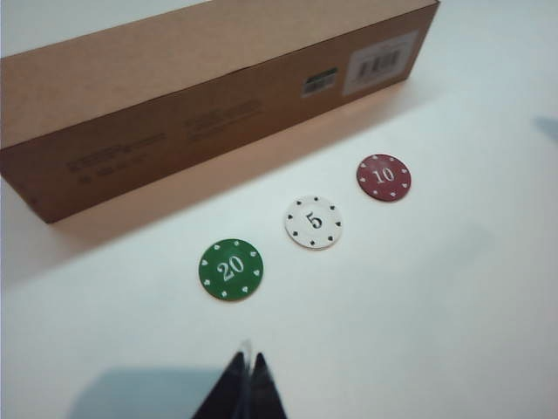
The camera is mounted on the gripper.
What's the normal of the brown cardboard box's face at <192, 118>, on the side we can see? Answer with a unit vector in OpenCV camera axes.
(0.51, 0.75, -0.42)
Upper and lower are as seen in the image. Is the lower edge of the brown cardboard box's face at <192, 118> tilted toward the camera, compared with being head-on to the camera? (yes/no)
No
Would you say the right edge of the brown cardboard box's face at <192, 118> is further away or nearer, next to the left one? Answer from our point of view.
Further away
